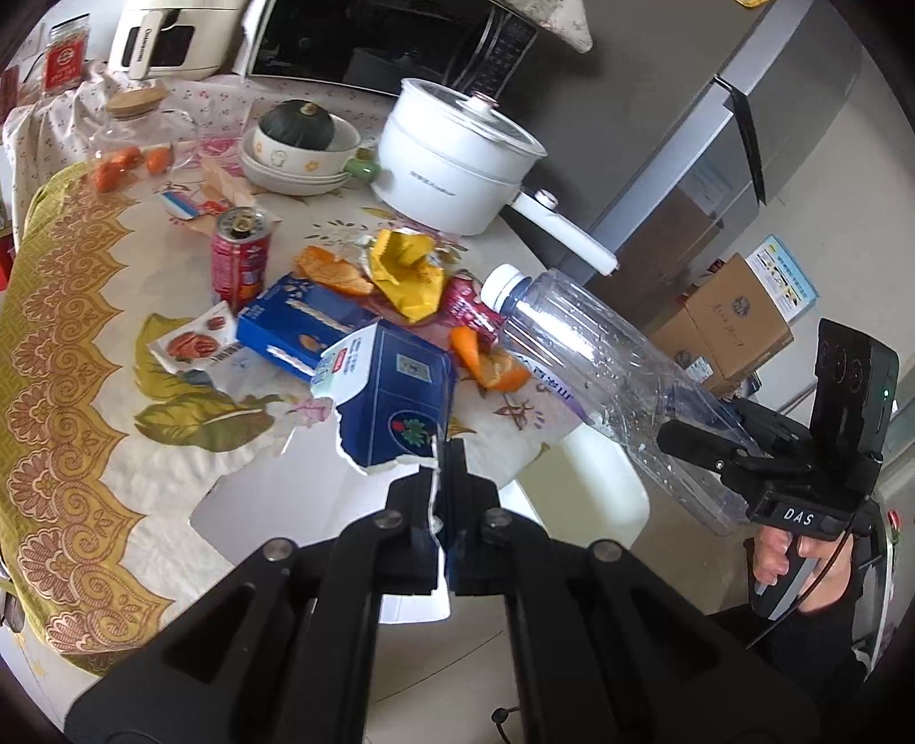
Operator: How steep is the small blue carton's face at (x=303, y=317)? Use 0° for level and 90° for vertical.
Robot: 2 deg
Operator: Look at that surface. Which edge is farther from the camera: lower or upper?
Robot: upper
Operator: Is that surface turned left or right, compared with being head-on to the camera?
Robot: right
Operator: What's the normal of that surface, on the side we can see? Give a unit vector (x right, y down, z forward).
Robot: x=0.47, y=-0.56, z=-0.68
